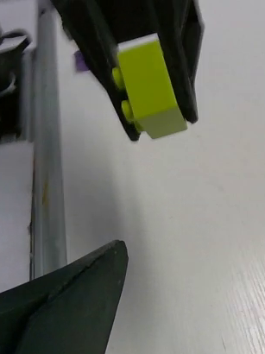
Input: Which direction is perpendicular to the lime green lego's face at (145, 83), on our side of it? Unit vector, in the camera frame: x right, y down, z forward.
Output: (-0.27, -0.18, -0.94)
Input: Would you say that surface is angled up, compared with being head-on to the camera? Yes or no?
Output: Yes.
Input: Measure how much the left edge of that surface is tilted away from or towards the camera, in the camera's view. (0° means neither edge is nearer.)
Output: 14° away from the camera.
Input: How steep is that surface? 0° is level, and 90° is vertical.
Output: 26°.
